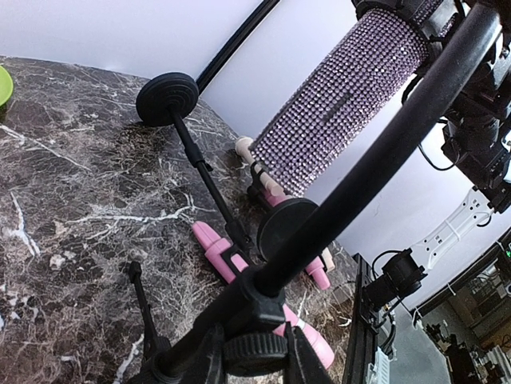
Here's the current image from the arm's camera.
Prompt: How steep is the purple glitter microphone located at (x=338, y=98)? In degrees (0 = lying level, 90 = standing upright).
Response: 83°.

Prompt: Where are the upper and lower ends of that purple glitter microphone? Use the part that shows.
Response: (x=406, y=22) and (x=271, y=175)

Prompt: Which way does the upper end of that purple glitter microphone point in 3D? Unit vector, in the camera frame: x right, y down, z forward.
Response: (0.64, -0.72, -0.28)

